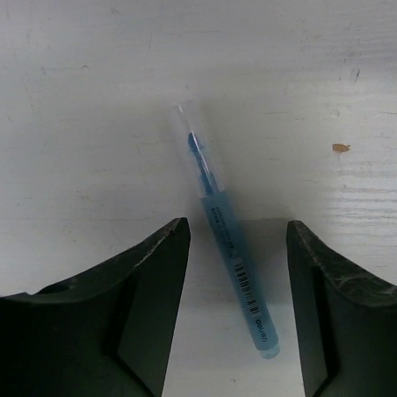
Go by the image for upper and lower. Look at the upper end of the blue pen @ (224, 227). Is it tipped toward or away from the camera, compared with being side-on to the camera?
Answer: toward
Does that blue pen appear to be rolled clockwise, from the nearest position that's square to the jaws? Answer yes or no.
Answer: no
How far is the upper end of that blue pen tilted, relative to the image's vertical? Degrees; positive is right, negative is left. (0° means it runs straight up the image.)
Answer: -21
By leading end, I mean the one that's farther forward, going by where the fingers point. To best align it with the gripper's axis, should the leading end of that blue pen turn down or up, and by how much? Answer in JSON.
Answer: {"turn": "down", "degrees": 47}
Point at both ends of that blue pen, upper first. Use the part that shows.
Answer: (178, 104) and (273, 356)
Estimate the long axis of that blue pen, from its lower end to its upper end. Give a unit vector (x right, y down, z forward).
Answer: [-0.35, -0.93, -0.09]
